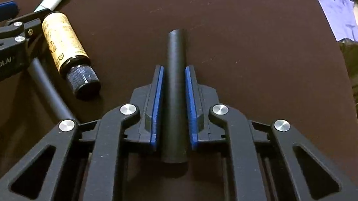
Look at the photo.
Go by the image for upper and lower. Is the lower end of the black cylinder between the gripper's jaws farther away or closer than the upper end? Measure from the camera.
Closer
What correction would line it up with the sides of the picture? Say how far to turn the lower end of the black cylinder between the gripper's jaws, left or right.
Turn it 1° right
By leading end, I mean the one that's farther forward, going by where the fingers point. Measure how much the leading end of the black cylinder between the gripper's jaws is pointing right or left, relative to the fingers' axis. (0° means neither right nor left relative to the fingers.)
1° right
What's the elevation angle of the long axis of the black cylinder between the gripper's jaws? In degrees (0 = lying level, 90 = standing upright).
2°
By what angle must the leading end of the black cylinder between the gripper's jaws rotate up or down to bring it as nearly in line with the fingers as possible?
Turn it 34° down
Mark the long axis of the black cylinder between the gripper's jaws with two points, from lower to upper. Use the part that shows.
(x=174, y=163) and (x=176, y=29)
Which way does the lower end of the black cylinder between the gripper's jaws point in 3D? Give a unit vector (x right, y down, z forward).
(-0.01, 0.94, -0.33)
